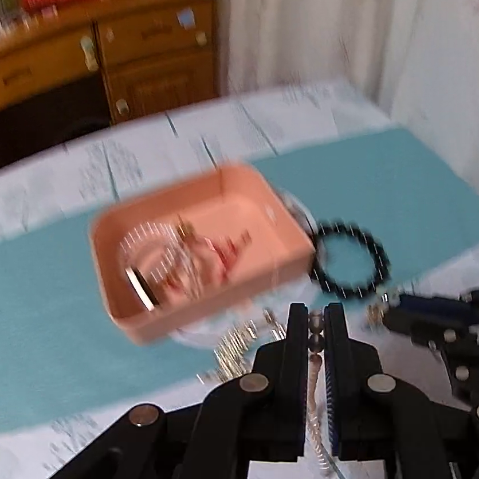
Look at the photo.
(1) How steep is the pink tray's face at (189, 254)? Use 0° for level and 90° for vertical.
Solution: 1°.
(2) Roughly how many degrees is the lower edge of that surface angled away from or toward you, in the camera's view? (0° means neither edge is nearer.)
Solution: 36° toward me.
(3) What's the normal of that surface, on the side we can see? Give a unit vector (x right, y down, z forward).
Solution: x=-0.03, y=-0.62, z=-0.79
